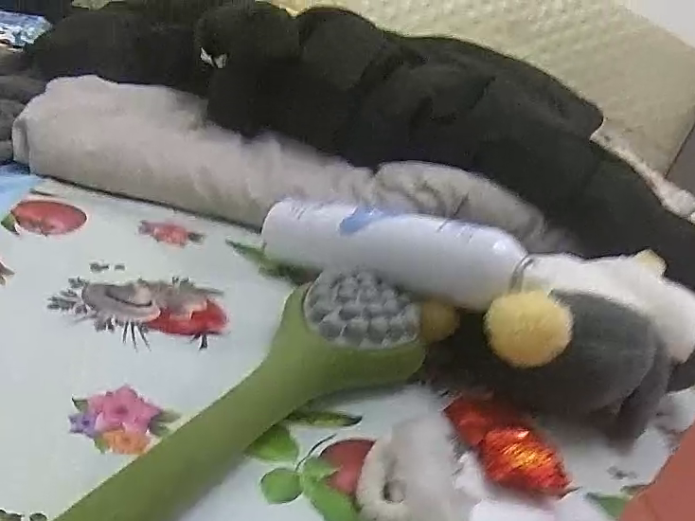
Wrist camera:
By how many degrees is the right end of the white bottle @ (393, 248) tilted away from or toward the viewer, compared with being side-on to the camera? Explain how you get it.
Ends: right (521, 282); left (263, 223)
Axis, left to right (right, down, forward): x=0.79, y=0.19, z=-0.58
Result: Toward by 33 degrees.

